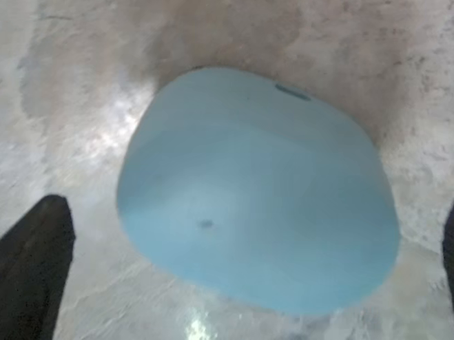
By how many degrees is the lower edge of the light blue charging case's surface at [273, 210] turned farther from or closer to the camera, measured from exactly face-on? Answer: 42° farther.
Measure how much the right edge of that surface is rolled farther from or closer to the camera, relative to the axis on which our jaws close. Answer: 2° closer.
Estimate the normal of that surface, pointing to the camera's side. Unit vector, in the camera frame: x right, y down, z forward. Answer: (-0.07, 0.61, -0.79)
